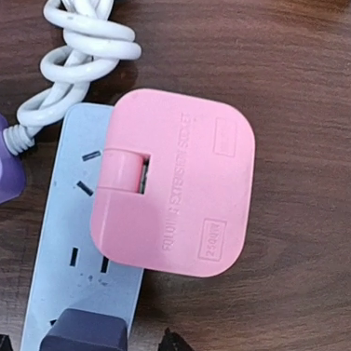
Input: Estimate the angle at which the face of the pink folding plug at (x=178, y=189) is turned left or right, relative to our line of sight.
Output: Right by 6 degrees.
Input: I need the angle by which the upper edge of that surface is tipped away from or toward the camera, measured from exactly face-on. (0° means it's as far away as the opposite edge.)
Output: Away by 7 degrees.
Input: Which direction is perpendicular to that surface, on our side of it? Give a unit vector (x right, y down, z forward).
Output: [0.10, -0.16, -0.98]
